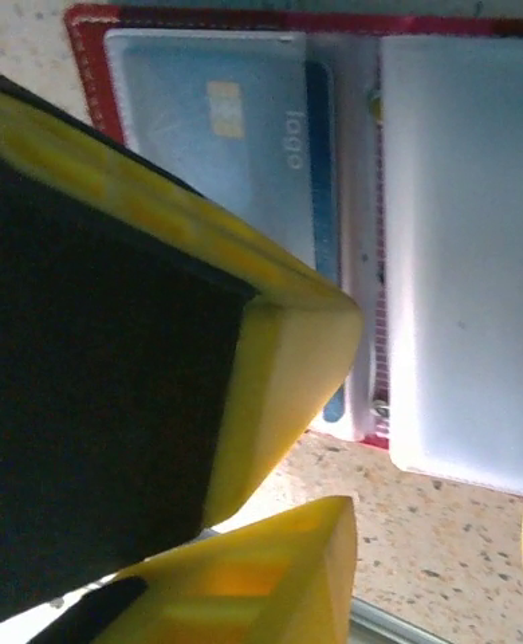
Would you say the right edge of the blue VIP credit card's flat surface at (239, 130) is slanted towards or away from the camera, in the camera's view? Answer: Towards
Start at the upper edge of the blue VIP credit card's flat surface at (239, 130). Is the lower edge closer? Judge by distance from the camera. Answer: No
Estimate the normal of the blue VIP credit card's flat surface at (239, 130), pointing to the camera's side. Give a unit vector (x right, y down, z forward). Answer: x=-0.60, y=0.40, z=-0.69
